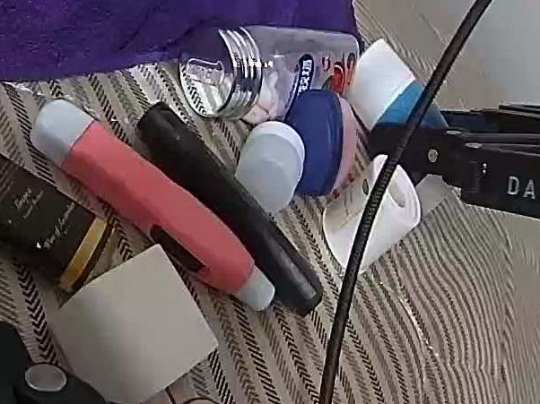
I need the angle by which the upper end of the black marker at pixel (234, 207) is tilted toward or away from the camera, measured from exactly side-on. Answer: toward by 3°
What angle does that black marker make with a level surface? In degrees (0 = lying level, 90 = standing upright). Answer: 0°
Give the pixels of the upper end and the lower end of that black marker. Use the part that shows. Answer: (145, 112) and (315, 308)
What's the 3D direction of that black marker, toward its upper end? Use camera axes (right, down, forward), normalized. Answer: (-0.70, -0.71, -0.09)
